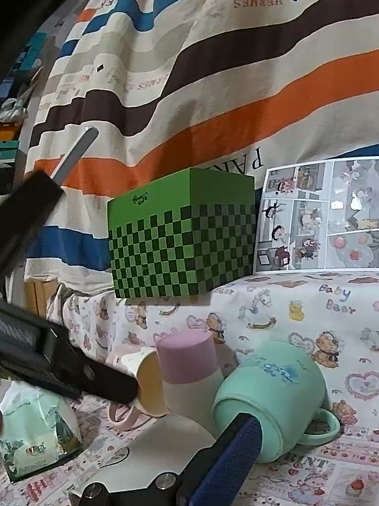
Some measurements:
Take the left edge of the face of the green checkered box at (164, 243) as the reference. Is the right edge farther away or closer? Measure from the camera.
closer
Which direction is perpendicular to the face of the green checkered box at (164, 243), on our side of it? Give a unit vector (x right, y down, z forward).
x=-0.67, y=0.14, z=-0.73
